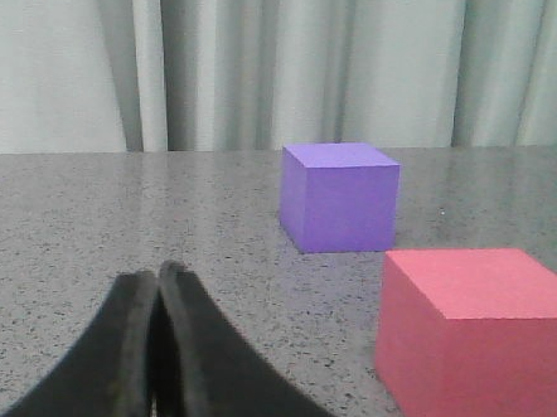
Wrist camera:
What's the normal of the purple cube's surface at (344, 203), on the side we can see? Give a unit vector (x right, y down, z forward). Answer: [0.23, 0.35, -0.91]
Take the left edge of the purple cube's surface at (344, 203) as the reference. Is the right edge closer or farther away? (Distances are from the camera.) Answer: Farther away.
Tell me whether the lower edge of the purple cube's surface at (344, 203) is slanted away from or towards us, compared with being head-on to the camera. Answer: Away.
